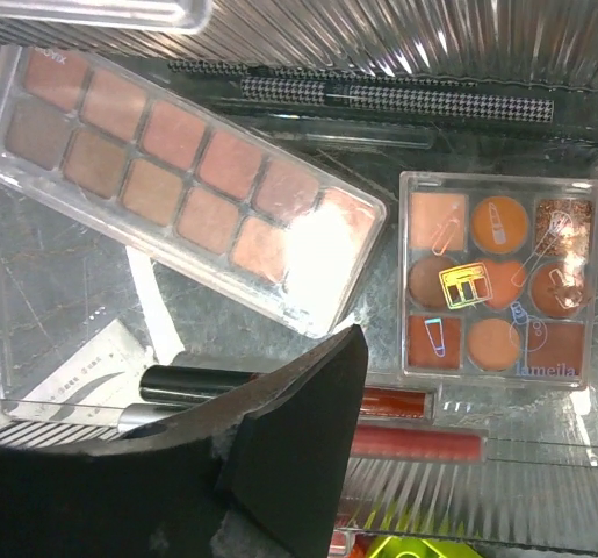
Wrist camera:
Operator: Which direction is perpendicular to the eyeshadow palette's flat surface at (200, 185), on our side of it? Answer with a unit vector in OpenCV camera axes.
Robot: (-0.38, 0.18, -0.91)
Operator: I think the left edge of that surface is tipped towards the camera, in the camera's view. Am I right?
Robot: no
